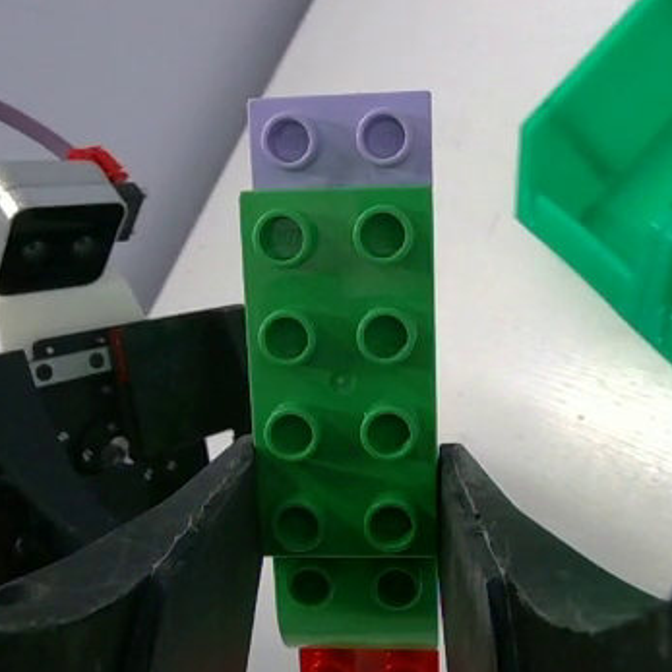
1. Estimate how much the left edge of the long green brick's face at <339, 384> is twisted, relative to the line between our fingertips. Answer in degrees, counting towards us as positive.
0
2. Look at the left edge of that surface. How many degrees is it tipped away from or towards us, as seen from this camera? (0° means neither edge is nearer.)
Away by 4 degrees.
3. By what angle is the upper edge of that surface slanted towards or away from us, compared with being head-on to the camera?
Towards by 16 degrees.
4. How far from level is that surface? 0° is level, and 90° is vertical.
53 degrees.
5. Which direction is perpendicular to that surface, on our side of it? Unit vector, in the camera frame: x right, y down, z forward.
x=-0.08, y=0.21, z=-0.98
